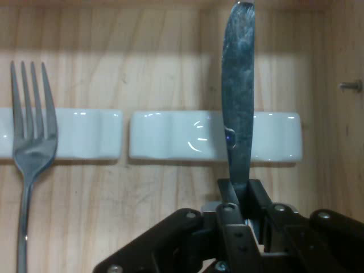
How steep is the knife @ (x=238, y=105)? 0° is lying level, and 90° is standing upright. 12°.
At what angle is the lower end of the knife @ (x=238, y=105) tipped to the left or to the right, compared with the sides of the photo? 0°.
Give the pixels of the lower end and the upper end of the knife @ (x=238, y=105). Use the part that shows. (x=239, y=203) and (x=238, y=1)
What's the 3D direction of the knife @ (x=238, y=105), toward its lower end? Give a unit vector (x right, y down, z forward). [0.01, 1.00, 0.04]
